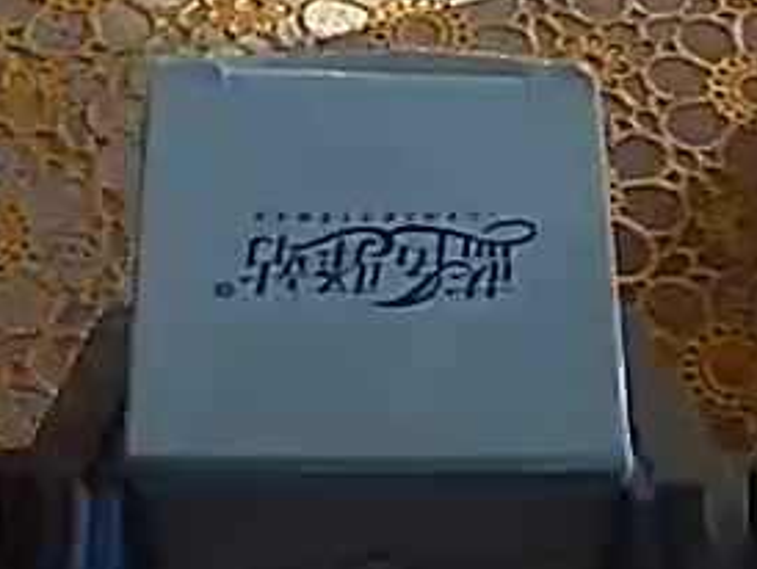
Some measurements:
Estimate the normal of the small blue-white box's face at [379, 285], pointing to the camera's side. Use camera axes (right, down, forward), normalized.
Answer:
x=0.04, y=-0.52, z=-0.86
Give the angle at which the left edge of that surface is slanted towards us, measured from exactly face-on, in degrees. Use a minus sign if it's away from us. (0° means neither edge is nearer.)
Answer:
3
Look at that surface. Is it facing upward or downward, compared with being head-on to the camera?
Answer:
Up.
